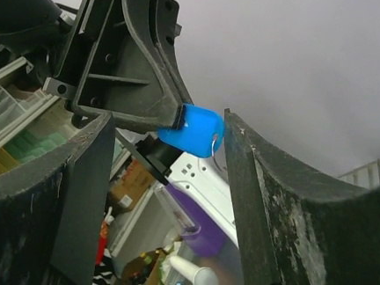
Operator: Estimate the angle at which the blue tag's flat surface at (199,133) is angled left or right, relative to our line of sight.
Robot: Left by 41 degrees.
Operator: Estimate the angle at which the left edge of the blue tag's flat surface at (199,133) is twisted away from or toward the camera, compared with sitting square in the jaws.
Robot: Away from the camera by 42 degrees.
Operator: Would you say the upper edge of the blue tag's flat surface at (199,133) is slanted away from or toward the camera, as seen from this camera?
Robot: Away from the camera.
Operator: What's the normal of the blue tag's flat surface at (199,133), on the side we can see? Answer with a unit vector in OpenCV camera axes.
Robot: [-0.66, -0.19, -0.73]
